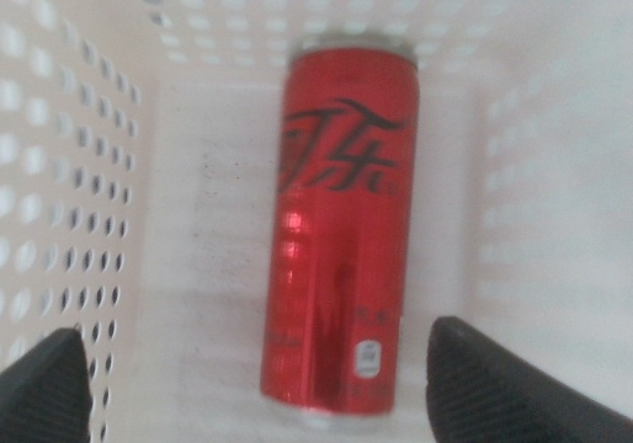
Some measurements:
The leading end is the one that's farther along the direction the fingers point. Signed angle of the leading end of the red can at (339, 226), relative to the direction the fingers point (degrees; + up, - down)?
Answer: 64
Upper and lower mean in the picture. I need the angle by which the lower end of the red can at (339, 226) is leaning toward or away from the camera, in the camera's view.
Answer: 5 degrees toward
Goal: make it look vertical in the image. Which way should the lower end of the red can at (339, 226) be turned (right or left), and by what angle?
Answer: turn it 4 degrees right
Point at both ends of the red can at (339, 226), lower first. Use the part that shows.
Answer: (326, 415) and (353, 35)
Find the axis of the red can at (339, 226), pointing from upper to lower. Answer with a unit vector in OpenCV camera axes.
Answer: (-0.07, 0.99, -0.09)
